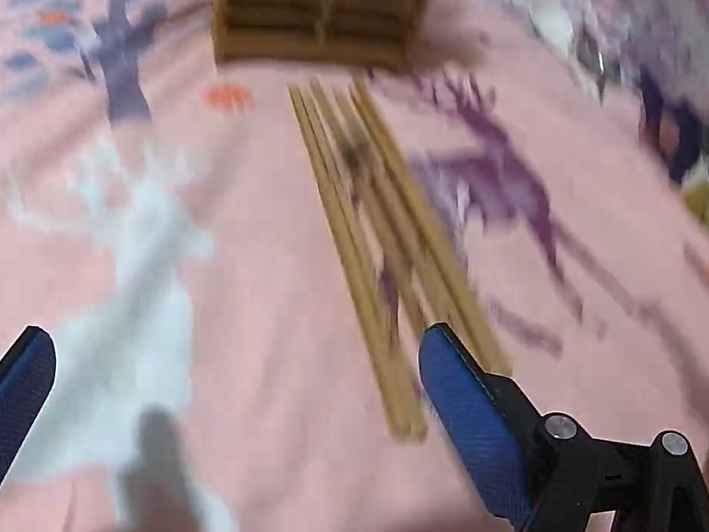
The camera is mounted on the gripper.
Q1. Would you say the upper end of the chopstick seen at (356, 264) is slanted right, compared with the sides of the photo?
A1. no

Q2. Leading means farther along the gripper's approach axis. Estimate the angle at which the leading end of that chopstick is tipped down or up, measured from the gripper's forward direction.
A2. up by 32°

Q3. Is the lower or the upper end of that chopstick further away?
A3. upper

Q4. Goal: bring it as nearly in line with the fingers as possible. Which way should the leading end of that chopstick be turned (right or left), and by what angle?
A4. turn it right by 7°

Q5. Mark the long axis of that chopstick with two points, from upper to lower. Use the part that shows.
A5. (294, 85) and (408, 444)

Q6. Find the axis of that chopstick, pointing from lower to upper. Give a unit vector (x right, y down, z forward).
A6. (-0.26, -0.81, 0.52)

